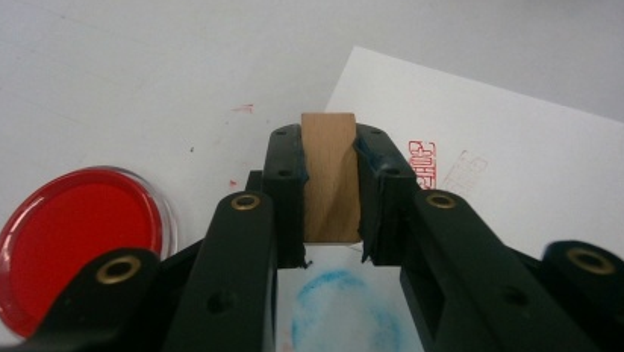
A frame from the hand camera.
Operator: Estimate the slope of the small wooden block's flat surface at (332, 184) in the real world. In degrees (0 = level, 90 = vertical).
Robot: 12 degrees
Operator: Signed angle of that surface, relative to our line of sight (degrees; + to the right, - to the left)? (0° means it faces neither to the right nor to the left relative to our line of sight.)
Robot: 8
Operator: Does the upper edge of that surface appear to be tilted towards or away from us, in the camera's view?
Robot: Away from us
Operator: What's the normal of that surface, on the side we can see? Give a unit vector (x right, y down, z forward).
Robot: (0.08, -0.19, -0.98)
